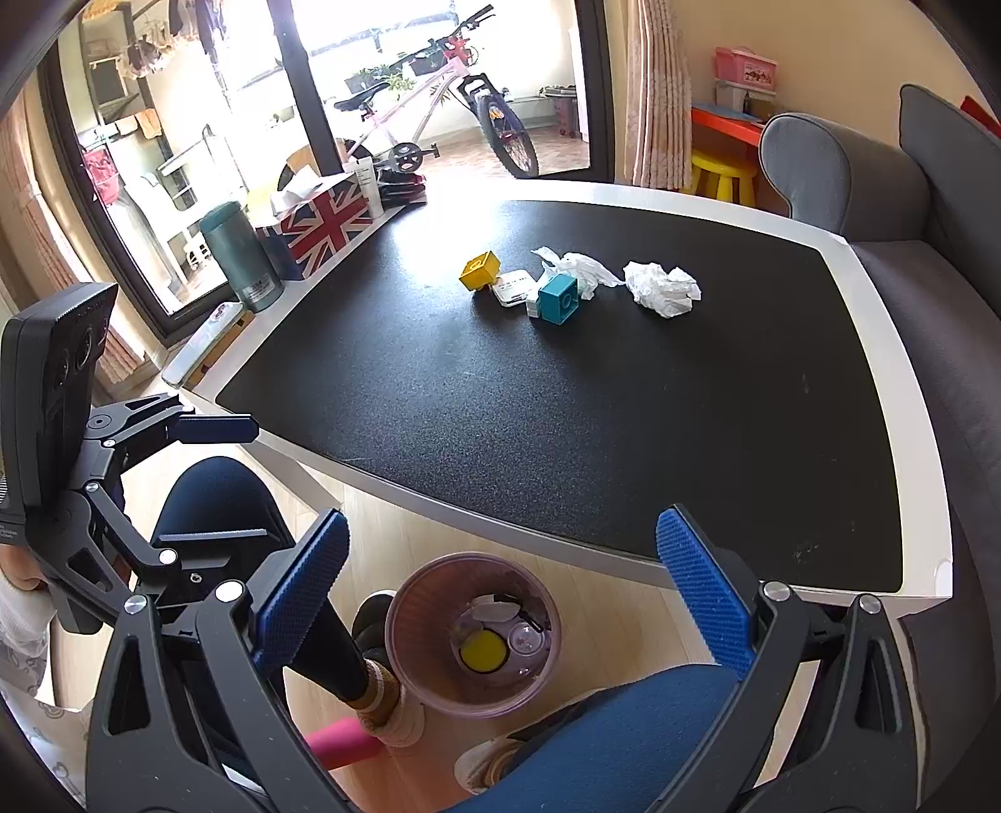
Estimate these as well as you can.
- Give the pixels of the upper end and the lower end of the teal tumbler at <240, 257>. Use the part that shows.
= <214, 207> and <269, 306>
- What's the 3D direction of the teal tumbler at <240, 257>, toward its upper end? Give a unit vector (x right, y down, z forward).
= [-0.18, -0.63, -0.75]
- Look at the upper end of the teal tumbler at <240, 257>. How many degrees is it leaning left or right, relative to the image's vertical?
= left by 29°
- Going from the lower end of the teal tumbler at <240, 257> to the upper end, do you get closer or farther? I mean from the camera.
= closer
